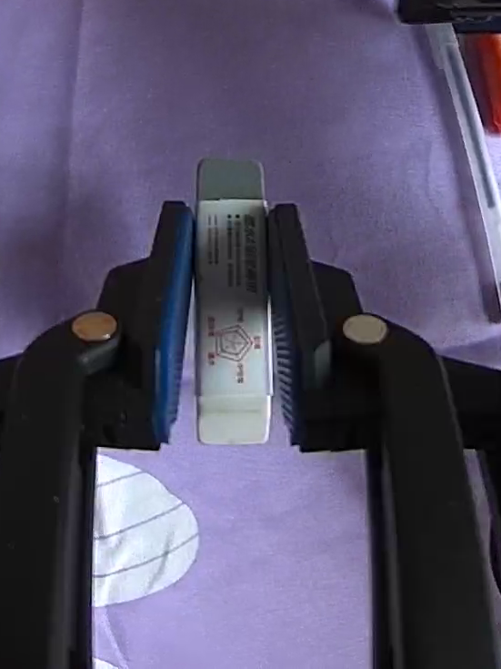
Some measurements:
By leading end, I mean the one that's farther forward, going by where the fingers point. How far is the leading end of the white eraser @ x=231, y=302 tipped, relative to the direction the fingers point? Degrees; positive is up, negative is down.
45
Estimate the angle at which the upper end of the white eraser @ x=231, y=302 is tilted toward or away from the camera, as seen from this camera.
Away from the camera by 8°.
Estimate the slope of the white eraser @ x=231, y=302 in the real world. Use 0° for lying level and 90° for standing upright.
3°.
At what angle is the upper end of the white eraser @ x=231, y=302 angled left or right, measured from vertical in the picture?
Left by 1°.
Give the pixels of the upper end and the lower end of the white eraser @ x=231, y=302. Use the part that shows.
x=229, y=158 and x=233, y=444
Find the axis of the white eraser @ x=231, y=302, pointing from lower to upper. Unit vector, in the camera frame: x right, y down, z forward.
(-0.02, -1.00, 0.07)
